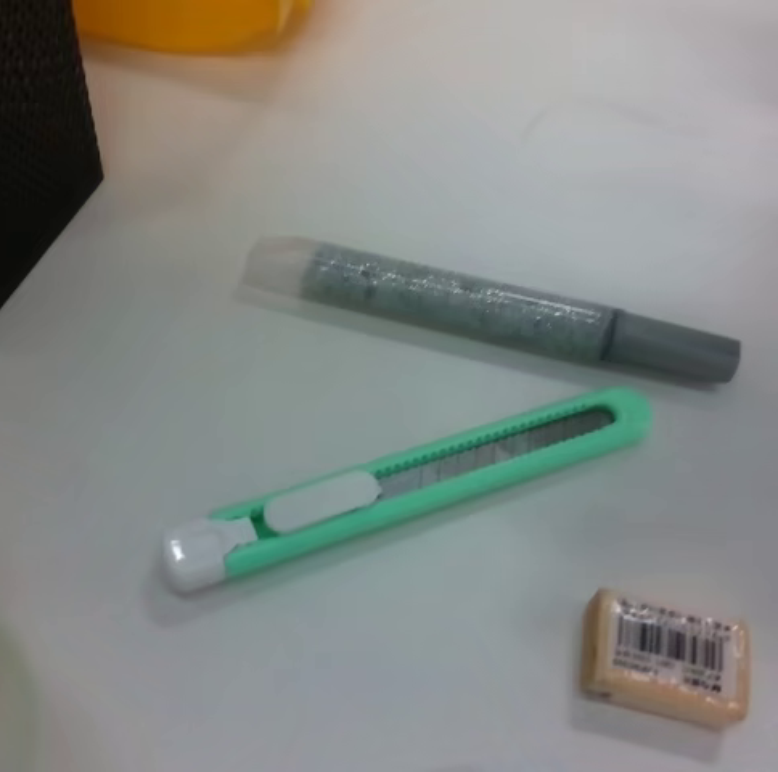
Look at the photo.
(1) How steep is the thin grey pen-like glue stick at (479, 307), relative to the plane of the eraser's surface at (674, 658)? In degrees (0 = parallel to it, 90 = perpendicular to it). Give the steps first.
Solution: Ends: right (738, 365); left (249, 254)
Axis, left to right (right, down, forward): [0.97, 0.25, -0.06]
Other normal: [0.11, -0.53, -0.84]
Result: 1 deg
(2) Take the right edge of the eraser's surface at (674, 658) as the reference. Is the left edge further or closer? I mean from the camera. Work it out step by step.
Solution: Normal (right, down, forward): [0.11, -0.53, -0.84]
Result: closer
